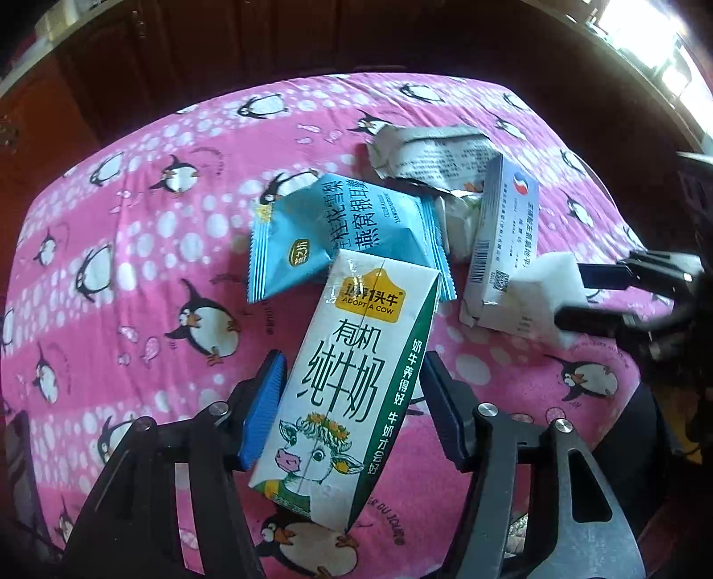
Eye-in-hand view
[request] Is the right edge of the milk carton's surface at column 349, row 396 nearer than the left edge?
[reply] Yes
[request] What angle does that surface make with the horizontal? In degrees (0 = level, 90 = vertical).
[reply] 15 deg
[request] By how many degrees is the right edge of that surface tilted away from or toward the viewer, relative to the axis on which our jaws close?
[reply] 10 deg toward the viewer
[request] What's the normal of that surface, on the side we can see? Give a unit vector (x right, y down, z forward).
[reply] x=-0.14, y=-0.38, z=-0.91
